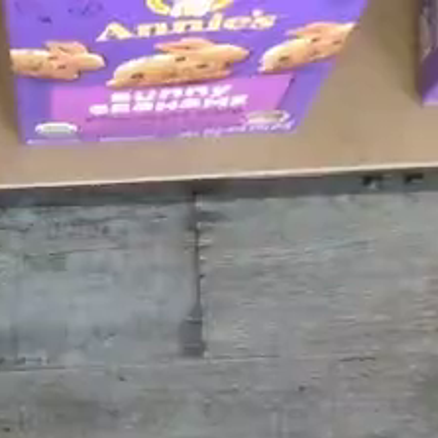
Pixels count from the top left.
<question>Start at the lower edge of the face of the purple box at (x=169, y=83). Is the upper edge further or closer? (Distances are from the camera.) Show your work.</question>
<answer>Normal (right, down, forward): [0.06, 0.97, -0.23]
Result: Closer.</answer>
